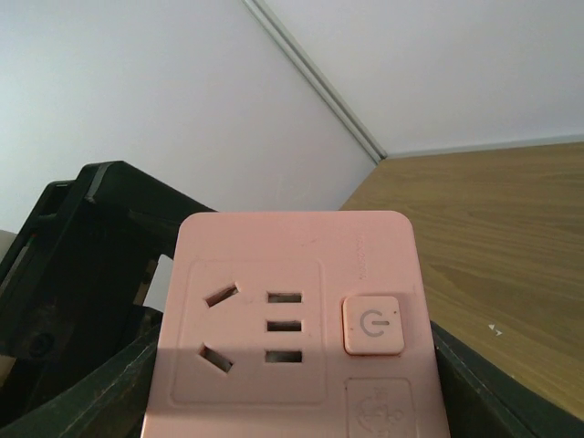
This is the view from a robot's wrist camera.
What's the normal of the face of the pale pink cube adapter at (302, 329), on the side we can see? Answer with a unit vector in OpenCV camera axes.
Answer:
x=-0.01, y=-0.47, z=-0.88
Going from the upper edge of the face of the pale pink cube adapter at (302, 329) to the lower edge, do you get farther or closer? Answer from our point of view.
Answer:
Closer.
